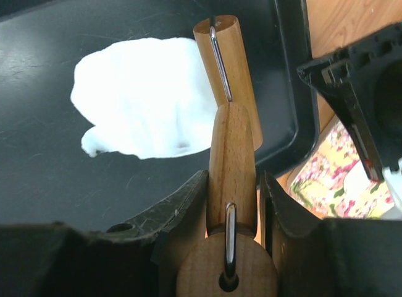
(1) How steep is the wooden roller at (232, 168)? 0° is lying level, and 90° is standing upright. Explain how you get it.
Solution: Ends: upper (234, 102); lower (229, 237)
Axis, lower to upper (right, down, forward): [0.11, -0.72, 0.69]
Up: [0.30, 0.45, -0.84]
Result: 60 degrees
